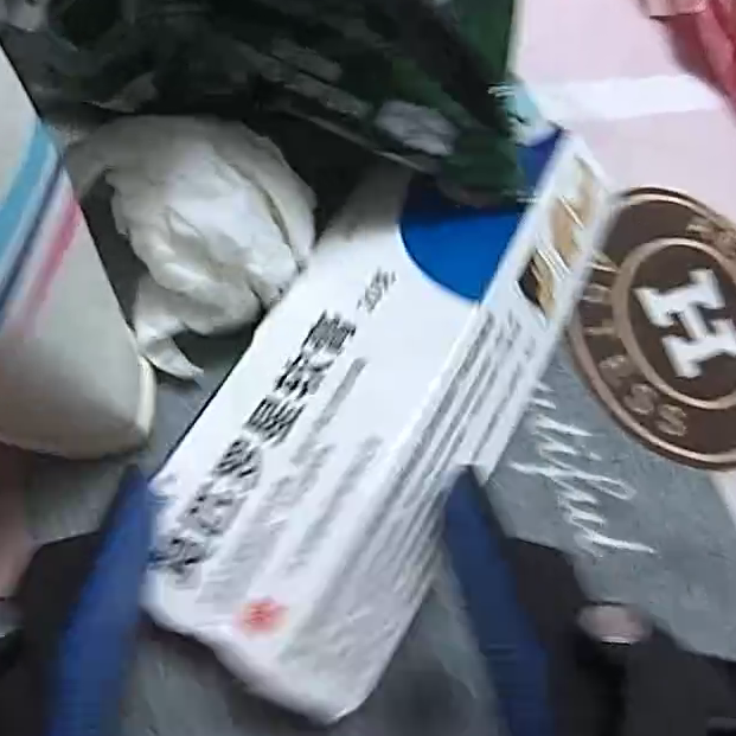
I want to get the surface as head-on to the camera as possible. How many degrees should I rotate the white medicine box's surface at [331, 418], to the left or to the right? turn it left by 1 degree
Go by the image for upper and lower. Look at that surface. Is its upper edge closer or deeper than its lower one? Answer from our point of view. deeper
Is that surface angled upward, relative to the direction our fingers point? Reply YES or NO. YES
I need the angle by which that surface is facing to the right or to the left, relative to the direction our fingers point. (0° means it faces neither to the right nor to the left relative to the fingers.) left by 3 degrees
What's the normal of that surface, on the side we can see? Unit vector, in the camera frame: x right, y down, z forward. x=0.06, y=-0.41, z=-0.91
